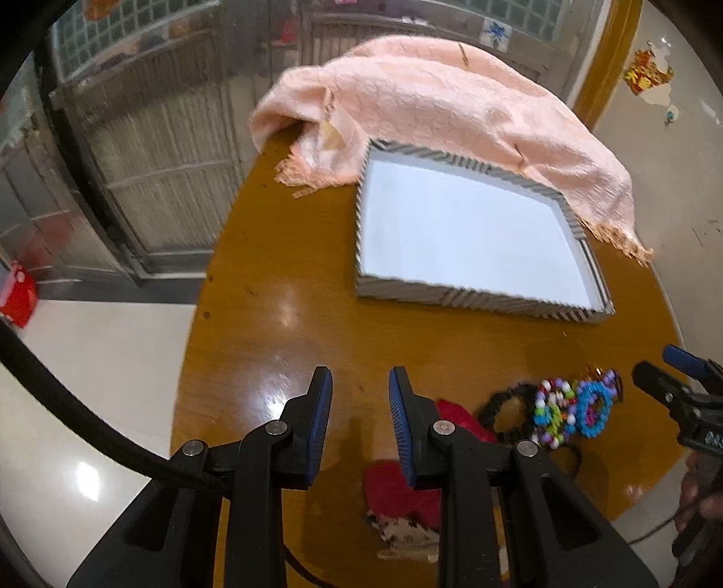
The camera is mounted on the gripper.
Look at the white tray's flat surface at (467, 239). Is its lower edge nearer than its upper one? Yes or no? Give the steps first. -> Normal (right, down, forward): [0.11, -0.49, -0.87]
Result: yes
